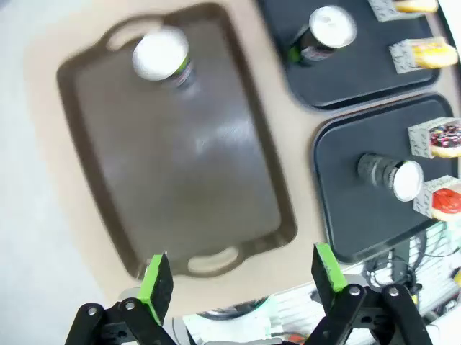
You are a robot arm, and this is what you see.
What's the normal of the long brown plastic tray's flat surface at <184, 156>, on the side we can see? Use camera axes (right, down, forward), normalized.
x=0.04, y=0.20, z=-0.98
